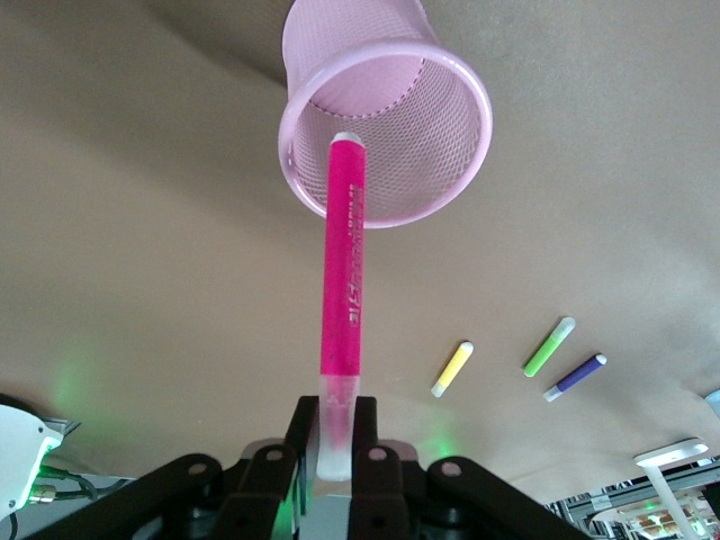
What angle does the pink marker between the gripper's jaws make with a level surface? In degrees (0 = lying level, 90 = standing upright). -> 56 degrees.
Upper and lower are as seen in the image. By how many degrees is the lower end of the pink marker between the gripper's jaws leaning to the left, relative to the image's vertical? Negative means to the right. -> 2
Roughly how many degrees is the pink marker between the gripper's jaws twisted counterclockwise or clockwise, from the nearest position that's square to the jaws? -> Clockwise by 3 degrees.
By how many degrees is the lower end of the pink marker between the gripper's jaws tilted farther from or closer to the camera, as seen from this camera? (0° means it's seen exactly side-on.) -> Closer to the camera by 3 degrees.
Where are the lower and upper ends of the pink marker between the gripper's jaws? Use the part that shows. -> <334, 480> and <349, 133>
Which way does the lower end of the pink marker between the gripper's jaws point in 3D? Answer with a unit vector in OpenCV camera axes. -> (-0.04, 0.99, -0.13)
